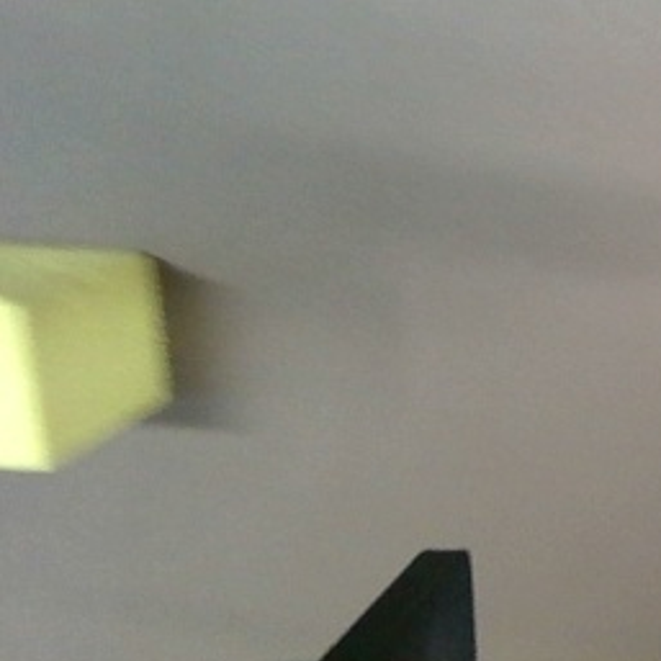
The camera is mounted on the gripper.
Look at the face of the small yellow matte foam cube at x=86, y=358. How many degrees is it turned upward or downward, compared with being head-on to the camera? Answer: down by 7 degrees
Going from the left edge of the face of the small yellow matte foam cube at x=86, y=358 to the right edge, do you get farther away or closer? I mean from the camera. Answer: farther away
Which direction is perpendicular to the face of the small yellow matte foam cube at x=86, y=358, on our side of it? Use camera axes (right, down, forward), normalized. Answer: (0.87, 0.07, -0.49)
